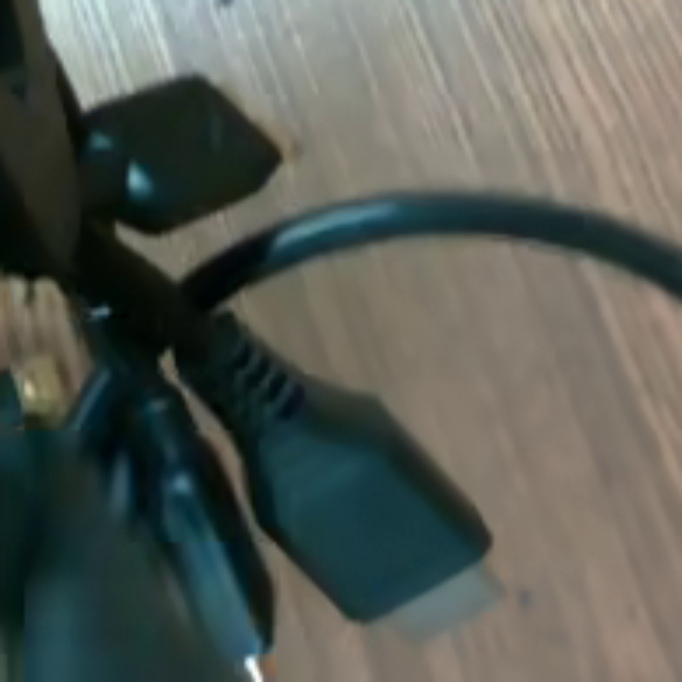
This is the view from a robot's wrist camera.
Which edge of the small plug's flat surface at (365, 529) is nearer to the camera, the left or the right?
the left edge
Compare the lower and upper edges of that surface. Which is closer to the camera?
the upper edge
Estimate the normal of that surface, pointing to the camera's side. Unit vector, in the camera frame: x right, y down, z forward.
x=0.30, y=0.41, z=-0.86
